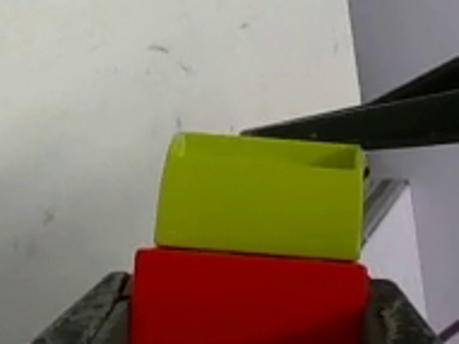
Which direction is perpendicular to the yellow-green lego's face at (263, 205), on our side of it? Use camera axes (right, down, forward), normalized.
[-0.04, -0.34, -0.94]
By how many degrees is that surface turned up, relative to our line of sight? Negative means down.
18
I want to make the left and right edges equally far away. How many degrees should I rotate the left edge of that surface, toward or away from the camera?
0 degrees
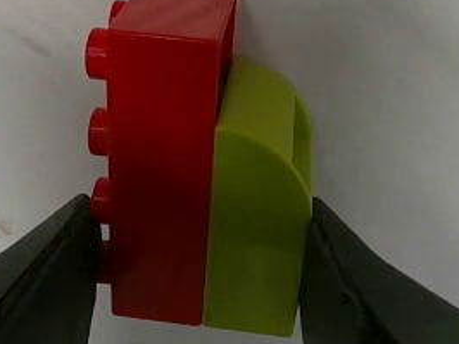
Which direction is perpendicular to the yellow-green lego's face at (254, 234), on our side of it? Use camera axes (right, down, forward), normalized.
[-0.11, 0.49, -0.86]
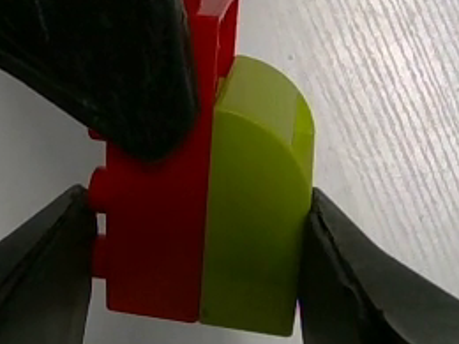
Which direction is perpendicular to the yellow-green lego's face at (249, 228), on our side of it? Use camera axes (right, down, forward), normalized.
[-0.11, 0.39, -0.91]
